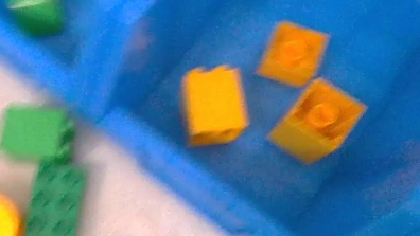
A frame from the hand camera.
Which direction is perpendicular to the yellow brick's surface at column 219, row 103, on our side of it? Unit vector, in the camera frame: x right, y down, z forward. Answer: [0.18, -0.35, -0.92]
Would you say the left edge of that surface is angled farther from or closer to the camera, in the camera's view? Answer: Closer.
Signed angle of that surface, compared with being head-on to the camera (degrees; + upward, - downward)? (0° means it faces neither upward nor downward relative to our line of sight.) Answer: 23
